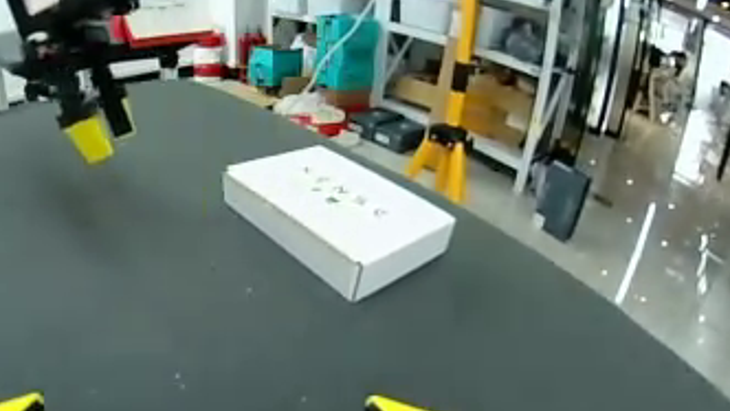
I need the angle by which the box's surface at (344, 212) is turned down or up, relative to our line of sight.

59 degrees up

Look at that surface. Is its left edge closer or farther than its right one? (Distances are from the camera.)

closer

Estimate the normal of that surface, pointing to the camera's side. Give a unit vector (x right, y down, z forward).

x=0.16, y=-0.86, z=-0.48

